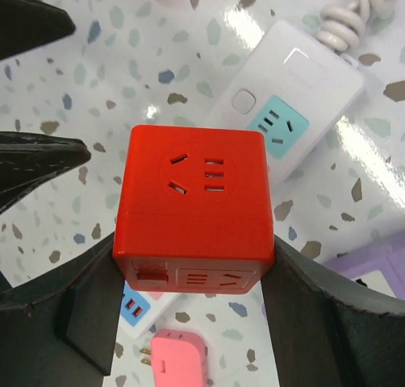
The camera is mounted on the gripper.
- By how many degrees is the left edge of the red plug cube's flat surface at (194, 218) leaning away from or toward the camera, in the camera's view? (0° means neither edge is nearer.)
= 3 degrees toward
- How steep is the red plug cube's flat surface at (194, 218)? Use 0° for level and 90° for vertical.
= 43 degrees
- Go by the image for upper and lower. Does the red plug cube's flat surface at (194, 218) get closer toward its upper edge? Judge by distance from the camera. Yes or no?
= no
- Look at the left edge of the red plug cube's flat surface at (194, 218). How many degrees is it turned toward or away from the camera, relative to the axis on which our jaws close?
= 3 degrees toward
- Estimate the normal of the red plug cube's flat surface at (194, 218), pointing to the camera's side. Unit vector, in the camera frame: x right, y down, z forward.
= (0.08, -0.45, -0.89)
